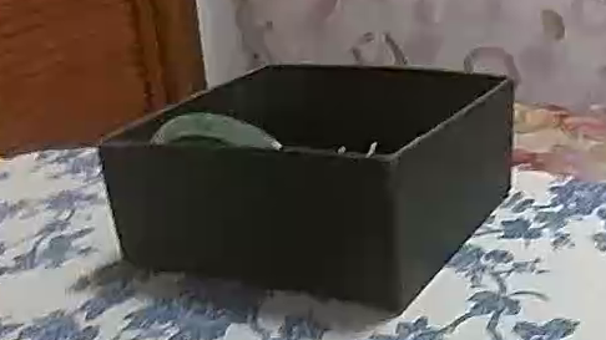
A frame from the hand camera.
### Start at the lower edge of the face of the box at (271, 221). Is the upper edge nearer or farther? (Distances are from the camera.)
nearer

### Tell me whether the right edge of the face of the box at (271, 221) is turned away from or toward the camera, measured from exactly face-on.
toward

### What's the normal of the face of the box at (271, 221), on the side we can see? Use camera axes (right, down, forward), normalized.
[-0.50, 0.36, -0.78]

